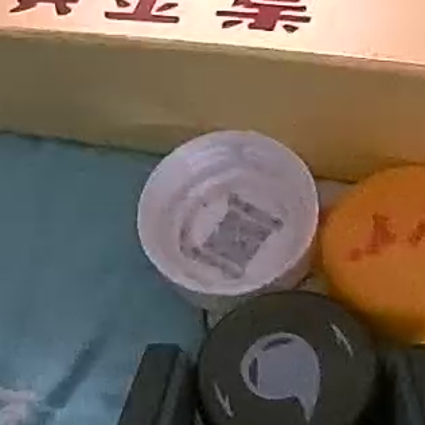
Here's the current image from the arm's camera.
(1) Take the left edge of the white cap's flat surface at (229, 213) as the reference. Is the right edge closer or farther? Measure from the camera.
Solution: closer
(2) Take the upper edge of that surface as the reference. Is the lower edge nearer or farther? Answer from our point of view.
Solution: nearer
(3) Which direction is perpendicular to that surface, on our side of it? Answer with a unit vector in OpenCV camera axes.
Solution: (-0.21, -0.39, -0.90)
